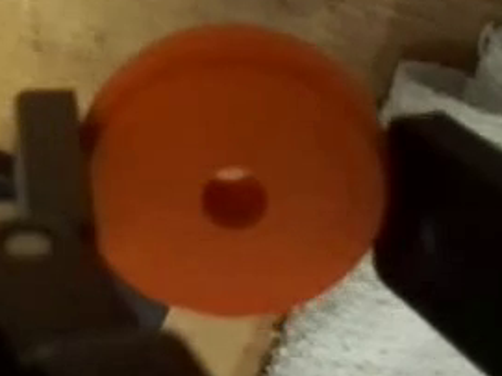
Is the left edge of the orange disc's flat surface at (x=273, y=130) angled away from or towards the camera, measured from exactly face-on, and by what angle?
6 deg towards the camera

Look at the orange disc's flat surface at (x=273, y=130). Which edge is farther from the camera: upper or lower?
the lower edge

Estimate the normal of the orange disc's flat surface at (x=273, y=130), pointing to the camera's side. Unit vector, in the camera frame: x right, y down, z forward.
[0.08, 0.41, -0.91]

